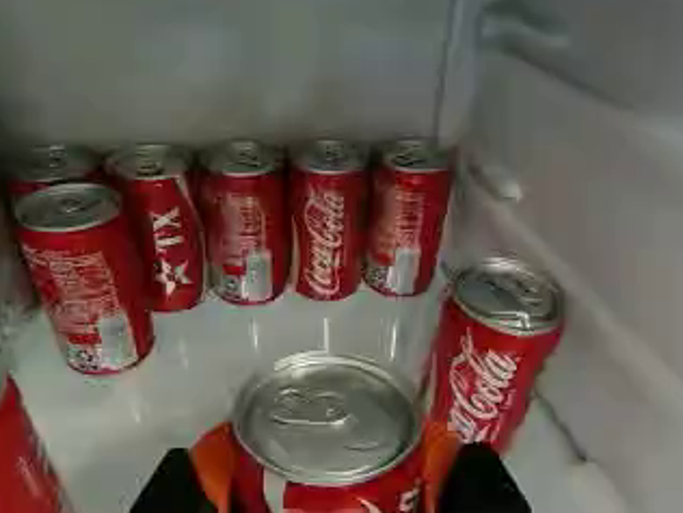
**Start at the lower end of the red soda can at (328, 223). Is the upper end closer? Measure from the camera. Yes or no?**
yes

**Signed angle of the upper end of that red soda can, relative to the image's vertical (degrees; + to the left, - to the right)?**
-1

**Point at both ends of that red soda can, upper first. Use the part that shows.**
(329, 142) and (327, 299)

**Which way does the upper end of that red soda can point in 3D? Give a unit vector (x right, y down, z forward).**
(0.02, -0.91, -0.42)

